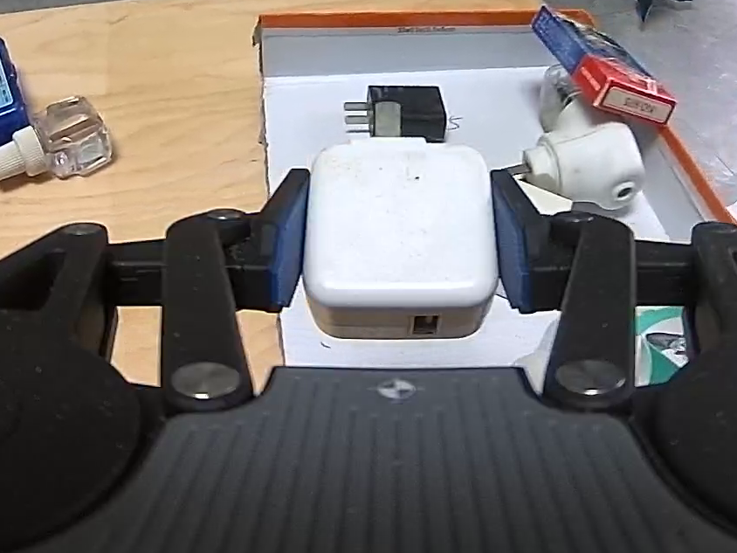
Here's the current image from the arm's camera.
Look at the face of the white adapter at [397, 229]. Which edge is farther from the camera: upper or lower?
upper
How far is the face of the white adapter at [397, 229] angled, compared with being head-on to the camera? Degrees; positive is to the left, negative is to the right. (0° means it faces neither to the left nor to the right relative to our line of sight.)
0
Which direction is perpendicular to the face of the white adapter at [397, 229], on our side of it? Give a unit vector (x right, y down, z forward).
(-0.04, -0.48, -0.88)
